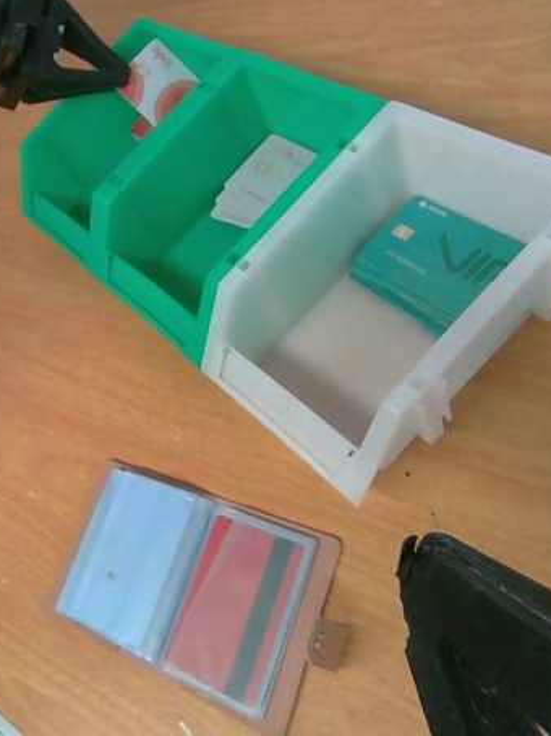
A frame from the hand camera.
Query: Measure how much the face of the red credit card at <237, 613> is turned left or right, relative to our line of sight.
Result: left by 17°
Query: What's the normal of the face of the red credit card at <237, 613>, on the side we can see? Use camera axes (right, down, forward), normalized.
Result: [-0.25, -0.40, -0.88]
